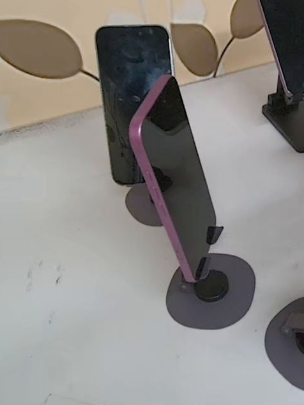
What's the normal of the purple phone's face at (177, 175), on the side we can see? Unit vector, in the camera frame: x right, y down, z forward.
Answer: [0.89, 0.00, -0.45]
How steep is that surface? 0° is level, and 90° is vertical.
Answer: 81°.
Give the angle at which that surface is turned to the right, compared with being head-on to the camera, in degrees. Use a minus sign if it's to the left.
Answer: 66
